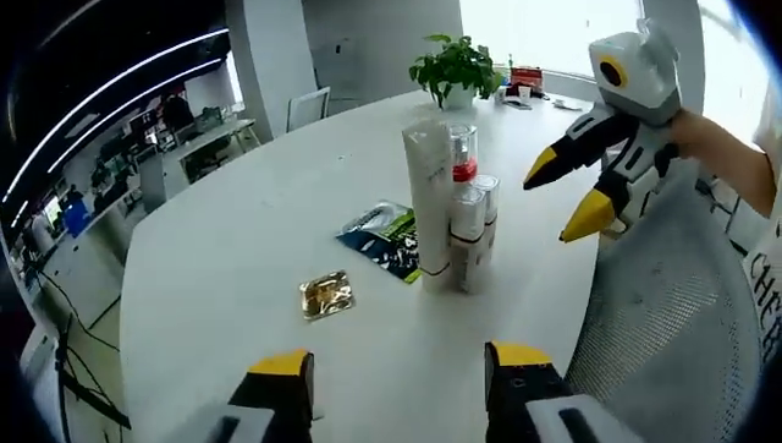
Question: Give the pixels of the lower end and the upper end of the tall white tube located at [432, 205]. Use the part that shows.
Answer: [435, 290] and [426, 121]

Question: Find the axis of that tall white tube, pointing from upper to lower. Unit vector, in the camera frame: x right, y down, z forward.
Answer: x=0.13, y=0.83, z=0.54

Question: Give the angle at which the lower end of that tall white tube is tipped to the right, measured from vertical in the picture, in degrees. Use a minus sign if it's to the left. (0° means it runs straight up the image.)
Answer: 3

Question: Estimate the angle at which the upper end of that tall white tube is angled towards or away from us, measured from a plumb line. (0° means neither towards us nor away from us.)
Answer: Away from us by 3 degrees

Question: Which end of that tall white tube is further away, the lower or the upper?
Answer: The lower end

